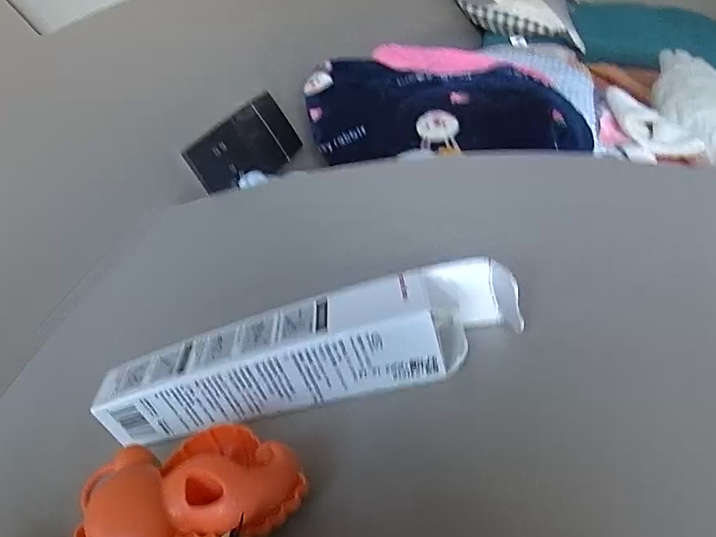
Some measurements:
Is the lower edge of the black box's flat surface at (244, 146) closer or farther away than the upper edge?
closer
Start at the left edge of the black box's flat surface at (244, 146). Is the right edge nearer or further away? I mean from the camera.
further away
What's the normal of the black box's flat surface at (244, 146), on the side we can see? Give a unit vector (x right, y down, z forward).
(0.82, -0.09, -0.57)
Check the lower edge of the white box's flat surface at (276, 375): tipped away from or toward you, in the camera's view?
away
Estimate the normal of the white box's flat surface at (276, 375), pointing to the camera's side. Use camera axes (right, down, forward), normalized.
(0.00, 0.42, -0.91)
